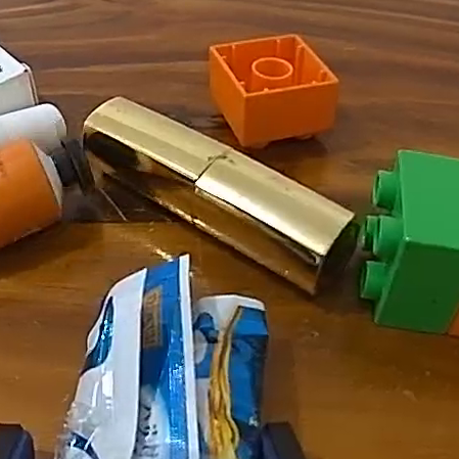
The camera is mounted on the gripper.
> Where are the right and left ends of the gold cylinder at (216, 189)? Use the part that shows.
(344, 264) and (85, 118)
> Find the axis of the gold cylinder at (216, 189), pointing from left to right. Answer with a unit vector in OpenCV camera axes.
[0.78, 0.47, -0.41]
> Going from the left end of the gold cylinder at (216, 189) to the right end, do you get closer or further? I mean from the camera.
Closer.
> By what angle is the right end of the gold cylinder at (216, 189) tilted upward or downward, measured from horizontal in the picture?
29° down.
